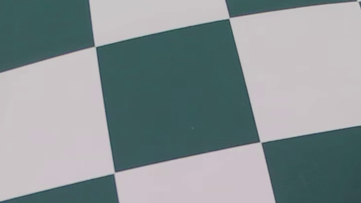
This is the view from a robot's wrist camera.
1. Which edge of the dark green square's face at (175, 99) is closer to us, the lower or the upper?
The lower edge.
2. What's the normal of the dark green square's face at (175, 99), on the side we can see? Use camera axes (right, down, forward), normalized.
[-0.08, -0.37, -0.93]
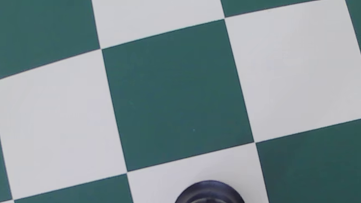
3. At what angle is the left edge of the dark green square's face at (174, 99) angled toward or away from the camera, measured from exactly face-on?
5 degrees away from the camera.
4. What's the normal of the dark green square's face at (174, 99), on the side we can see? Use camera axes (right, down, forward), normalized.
[-0.07, -0.10, -0.99]
